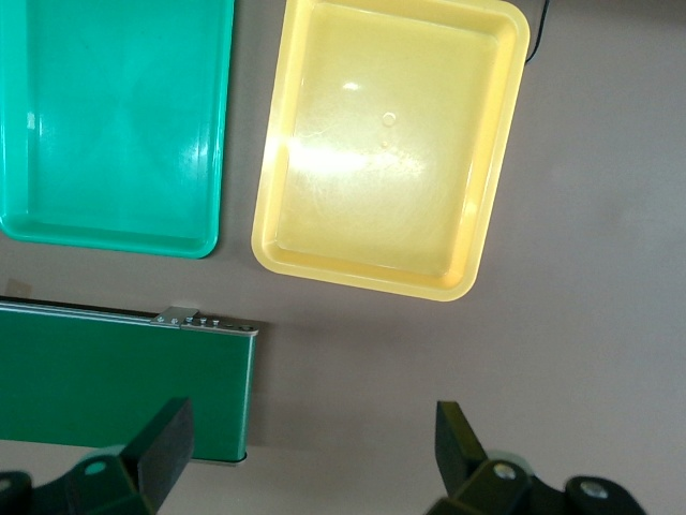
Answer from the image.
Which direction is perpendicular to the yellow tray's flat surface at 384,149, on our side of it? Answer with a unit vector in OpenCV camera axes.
(0.01, 0.15, -0.99)
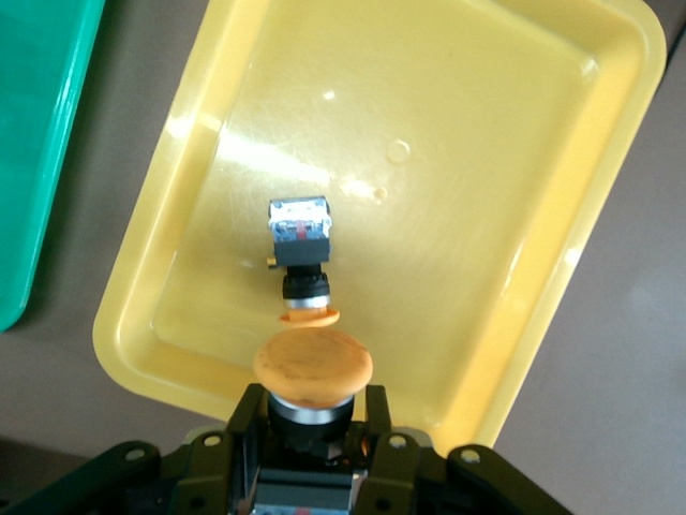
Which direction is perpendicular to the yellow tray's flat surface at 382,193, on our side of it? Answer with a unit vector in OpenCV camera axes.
(0.12, 0.13, -0.99)
